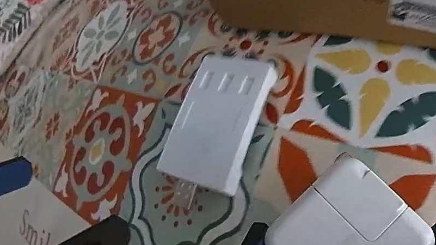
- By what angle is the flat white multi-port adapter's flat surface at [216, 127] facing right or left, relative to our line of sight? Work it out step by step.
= Normal (right, down, forward): x=-0.45, y=-0.41, z=-0.79
Result: 29° left.
